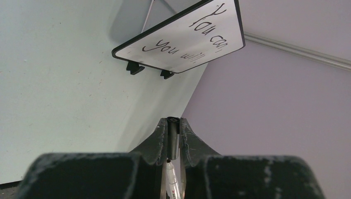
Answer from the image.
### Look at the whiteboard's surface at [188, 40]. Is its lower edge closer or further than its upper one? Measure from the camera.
further

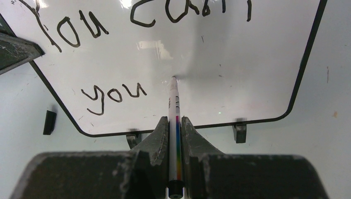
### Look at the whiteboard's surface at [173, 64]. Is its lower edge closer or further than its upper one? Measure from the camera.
further

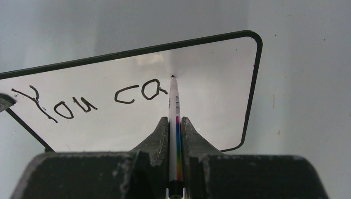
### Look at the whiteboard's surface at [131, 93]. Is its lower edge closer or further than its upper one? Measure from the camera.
further

